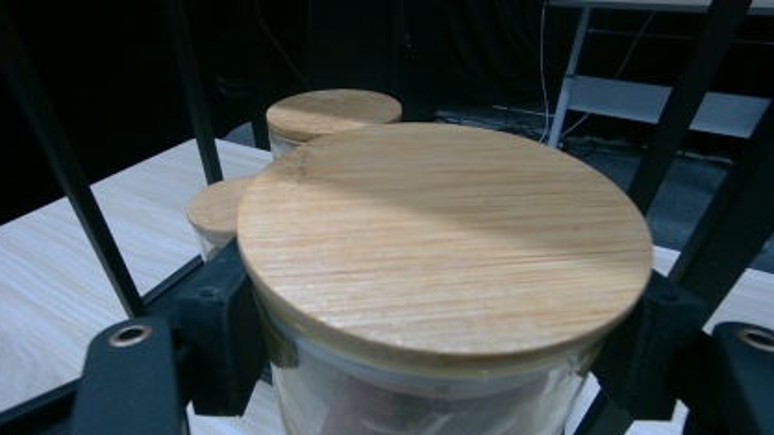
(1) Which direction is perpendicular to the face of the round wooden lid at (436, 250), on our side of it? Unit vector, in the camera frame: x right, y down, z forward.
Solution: (0.04, -0.80, -0.60)
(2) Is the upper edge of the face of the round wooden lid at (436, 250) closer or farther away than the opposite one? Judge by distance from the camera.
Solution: farther away
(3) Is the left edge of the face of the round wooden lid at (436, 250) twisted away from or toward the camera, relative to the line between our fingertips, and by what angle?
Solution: toward by 1°
